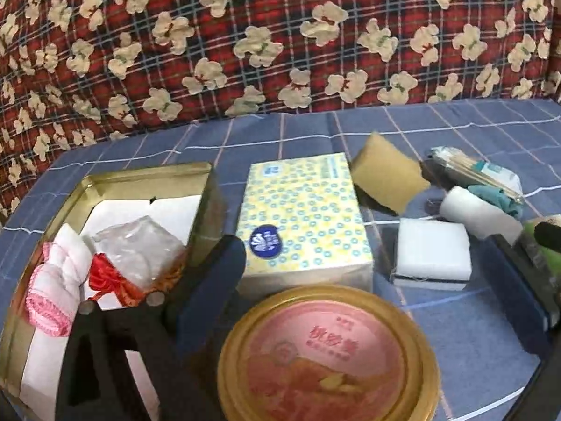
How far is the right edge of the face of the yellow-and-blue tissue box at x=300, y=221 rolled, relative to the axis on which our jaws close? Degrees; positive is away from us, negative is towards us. -1
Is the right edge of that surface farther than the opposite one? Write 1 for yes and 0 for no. 0
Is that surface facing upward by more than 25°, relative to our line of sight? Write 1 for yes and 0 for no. 1
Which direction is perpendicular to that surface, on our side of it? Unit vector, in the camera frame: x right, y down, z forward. x=-0.18, y=-0.72, z=-0.67
